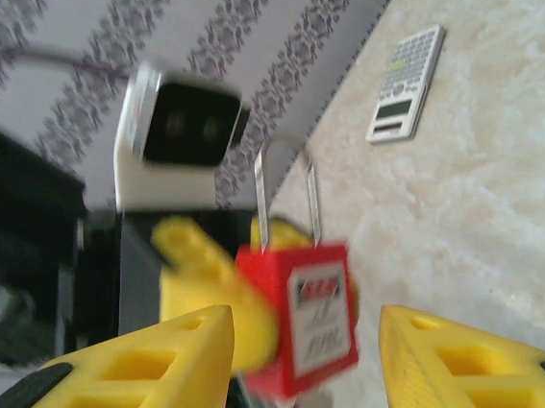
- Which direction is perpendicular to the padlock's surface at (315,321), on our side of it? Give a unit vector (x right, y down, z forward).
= [0.65, -0.10, -0.75]
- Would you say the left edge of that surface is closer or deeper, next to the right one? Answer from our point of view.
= Closer
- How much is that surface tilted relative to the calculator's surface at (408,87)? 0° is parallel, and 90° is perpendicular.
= 82°
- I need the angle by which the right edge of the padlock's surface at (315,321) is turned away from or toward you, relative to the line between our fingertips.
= Away from me by 45°
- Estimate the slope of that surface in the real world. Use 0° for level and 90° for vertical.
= 82°
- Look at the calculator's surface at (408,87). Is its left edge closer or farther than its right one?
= Farther
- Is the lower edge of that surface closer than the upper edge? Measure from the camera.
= Yep
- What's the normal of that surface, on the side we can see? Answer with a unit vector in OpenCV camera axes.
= [-0.80, -0.38, -0.46]
